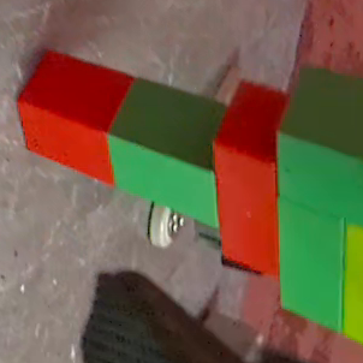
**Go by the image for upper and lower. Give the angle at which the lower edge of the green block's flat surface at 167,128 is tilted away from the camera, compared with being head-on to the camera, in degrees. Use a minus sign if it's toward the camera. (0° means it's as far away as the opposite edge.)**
-36

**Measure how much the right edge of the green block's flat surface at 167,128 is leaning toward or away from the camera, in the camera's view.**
2 degrees toward the camera

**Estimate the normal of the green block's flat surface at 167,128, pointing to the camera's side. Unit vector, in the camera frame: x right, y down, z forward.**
[-0.02, -0.55, -0.84]

